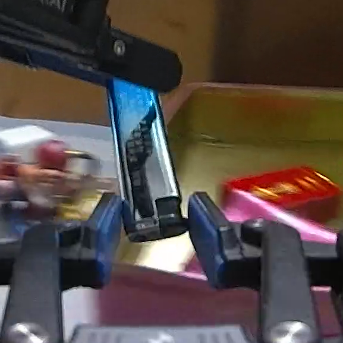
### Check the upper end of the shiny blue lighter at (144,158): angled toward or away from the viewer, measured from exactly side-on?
away from the viewer

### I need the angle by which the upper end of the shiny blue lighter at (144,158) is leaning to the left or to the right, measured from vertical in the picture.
8 degrees to the left

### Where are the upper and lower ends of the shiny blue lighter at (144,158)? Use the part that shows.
(132,76) and (156,240)

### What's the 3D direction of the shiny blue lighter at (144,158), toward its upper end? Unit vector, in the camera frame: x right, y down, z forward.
x=-0.16, y=-0.95, z=0.26

